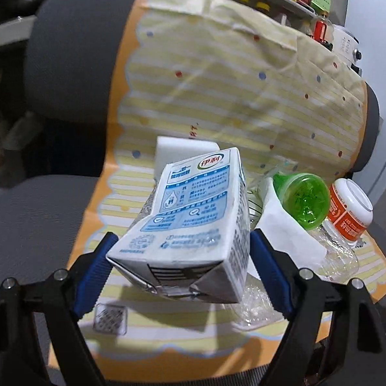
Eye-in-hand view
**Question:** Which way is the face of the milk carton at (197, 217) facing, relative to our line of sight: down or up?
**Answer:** up

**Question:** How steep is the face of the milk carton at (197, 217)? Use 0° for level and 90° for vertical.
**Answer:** 32°

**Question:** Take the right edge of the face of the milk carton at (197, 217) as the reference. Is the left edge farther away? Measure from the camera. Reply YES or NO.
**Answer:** YES

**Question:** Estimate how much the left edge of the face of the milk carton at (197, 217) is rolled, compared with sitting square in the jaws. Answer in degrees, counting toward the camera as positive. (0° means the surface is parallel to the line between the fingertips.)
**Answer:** -21

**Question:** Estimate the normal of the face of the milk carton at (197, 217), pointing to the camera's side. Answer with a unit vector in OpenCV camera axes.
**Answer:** (-0.32, -0.79, -0.53)

